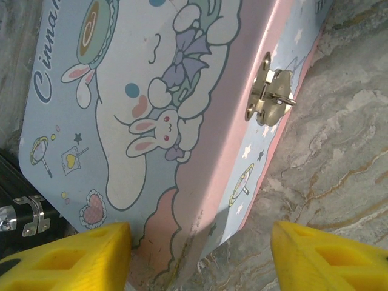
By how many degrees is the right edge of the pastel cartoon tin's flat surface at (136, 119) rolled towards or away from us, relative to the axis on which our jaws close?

Towards by 30 deg

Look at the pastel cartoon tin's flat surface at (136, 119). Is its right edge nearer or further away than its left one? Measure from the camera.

Nearer

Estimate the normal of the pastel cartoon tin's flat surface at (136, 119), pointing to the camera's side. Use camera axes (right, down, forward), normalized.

(-0.52, 0.00, -0.85)

